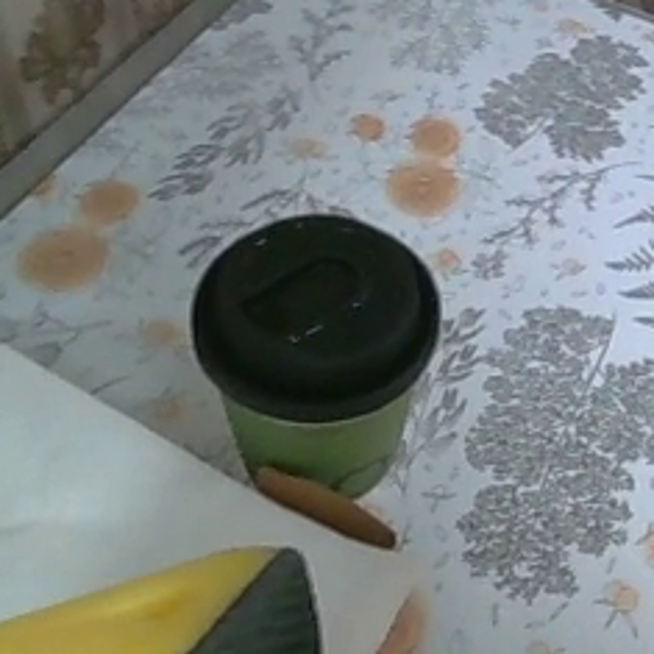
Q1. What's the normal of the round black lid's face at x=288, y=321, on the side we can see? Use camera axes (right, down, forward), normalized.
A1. x=-0.01, y=-0.58, z=-0.81

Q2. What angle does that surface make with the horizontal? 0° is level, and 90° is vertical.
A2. 0 deg

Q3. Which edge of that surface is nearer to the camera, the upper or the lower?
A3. lower

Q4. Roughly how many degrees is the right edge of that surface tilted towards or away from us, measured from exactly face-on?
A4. towards by 3 deg

